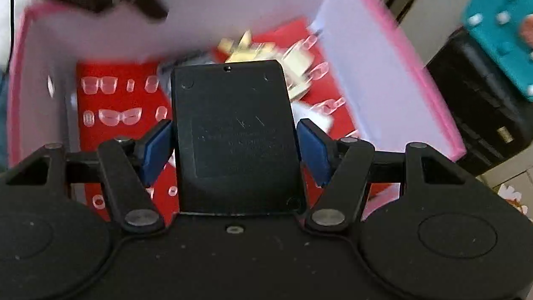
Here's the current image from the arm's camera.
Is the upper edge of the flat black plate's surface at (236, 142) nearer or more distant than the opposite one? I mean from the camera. More distant.
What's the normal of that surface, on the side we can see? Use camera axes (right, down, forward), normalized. (0.09, -0.25, -0.96)
